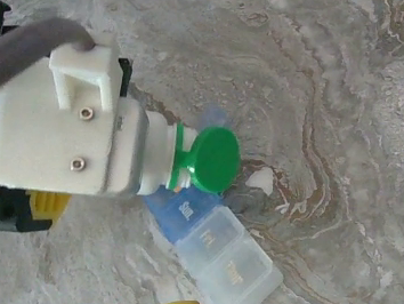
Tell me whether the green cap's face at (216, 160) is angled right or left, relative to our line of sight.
Right
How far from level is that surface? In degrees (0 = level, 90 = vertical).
79°
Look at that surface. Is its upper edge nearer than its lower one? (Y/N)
Y
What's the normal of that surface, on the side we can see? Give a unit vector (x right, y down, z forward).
x=0.63, y=0.11, z=-0.77
